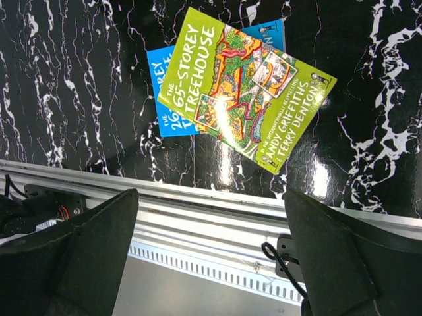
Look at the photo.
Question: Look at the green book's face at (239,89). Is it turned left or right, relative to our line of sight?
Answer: left

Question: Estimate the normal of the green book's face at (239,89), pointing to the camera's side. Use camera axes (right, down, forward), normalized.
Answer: [-0.41, 0.22, -0.88]

